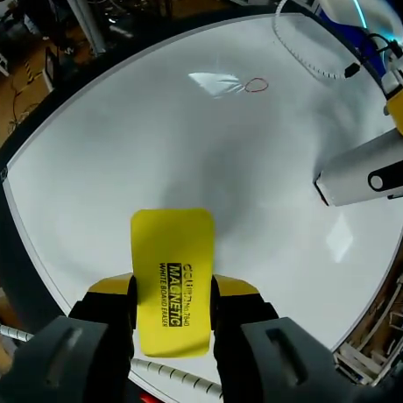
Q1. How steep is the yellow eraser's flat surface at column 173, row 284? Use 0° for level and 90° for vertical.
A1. 2°

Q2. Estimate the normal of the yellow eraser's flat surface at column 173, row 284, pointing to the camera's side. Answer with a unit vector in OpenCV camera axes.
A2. (0.12, -0.09, -0.99)

